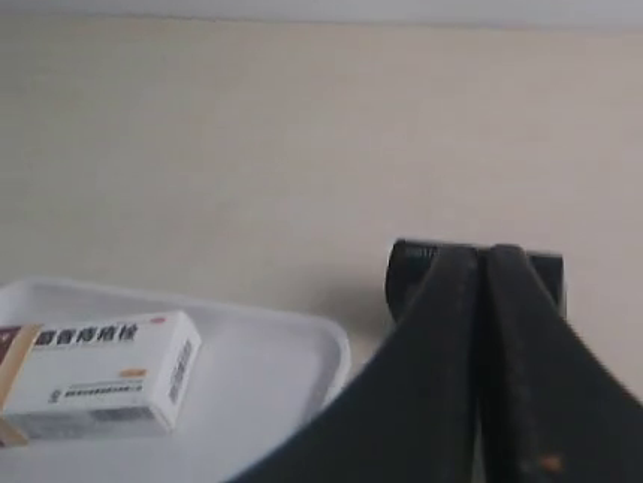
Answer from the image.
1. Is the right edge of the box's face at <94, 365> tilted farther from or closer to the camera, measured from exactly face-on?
closer to the camera
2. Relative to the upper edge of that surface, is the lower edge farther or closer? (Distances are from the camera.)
closer
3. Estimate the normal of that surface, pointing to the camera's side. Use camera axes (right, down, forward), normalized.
x=-0.24, y=-0.66, z=-0.71
